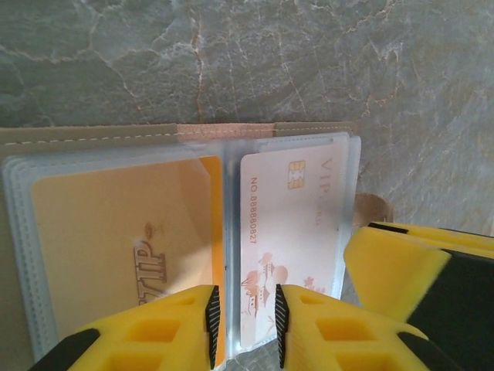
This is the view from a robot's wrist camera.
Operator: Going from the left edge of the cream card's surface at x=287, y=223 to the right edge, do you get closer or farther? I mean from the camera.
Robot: farther
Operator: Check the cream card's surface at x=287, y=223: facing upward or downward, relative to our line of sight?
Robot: downward
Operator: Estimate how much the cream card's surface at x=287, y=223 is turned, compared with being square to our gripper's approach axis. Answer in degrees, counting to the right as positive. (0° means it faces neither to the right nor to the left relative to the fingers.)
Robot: 34
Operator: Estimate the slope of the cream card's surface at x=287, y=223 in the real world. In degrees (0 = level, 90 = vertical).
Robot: 6 degrees
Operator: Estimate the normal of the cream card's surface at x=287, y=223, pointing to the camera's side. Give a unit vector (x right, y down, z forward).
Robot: (0.56, 0.27, -0.79)
